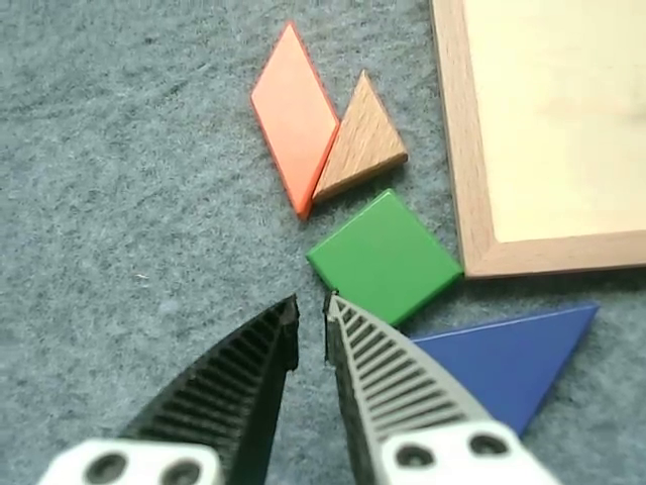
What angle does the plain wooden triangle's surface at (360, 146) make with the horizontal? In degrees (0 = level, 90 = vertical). 1 degree
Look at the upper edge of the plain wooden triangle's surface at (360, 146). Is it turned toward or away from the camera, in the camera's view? Away
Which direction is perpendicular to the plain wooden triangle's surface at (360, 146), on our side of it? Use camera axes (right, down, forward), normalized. [-0.19, -0.21, -0.96]
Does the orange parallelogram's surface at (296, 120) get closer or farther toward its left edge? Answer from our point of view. Farther
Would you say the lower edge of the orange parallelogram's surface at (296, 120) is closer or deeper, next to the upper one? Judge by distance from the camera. Closer
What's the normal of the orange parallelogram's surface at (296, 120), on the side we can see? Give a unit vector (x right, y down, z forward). [-0.18, -0.22, -0.96]
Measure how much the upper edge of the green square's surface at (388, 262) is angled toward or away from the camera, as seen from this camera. 10 degrees away
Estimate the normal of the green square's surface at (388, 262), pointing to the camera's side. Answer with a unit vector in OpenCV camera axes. [-0.17, -0.22, -0.96]
